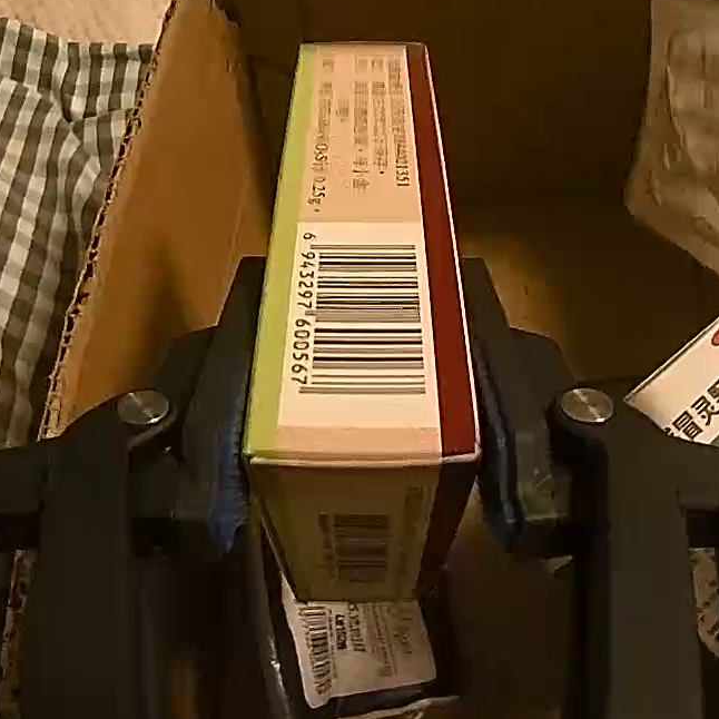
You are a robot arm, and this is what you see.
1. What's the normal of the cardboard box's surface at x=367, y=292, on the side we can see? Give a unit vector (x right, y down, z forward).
x=0.01, y=-0.56, z=-0.83
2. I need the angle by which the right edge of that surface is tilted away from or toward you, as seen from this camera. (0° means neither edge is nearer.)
1° away from me
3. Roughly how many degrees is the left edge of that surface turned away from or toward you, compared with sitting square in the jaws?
0°
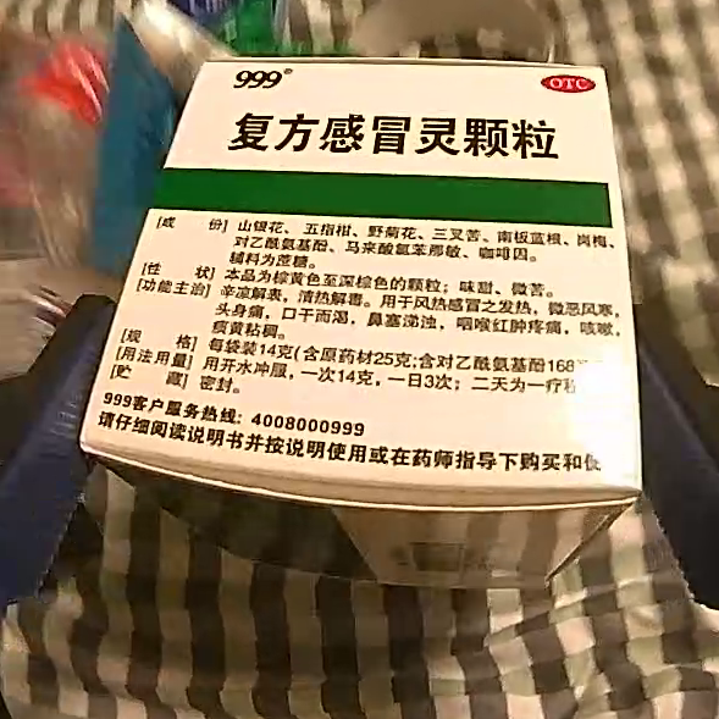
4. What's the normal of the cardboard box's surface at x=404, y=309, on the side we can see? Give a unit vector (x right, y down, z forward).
x=-0.10, y=-0.41, z=-0.91
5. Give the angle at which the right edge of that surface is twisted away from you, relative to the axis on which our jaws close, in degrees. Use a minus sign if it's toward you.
-5
